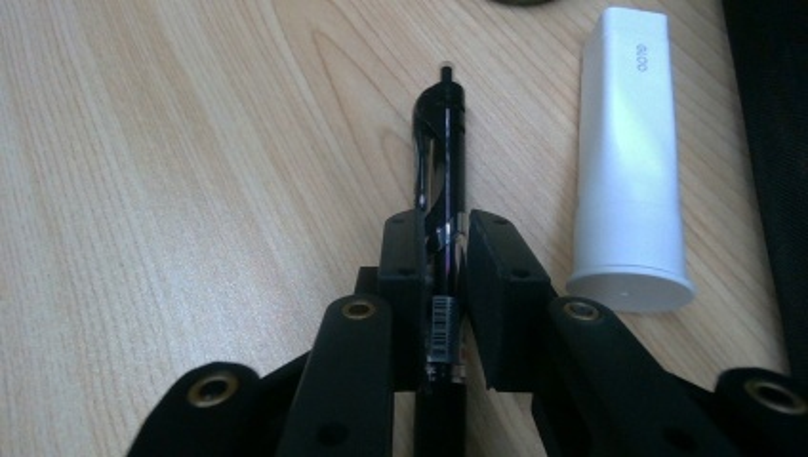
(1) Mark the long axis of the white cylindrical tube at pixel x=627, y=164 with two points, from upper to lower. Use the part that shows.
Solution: x=627, y=3 and x=627, y=311
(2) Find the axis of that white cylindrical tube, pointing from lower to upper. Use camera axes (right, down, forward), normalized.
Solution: x=0.22, y=-0.89, z=0.41
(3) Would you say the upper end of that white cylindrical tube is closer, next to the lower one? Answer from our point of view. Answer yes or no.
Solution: No.
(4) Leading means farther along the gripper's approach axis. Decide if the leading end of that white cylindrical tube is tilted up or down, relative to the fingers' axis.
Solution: Up.
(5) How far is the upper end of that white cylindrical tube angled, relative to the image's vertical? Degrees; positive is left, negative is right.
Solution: 0
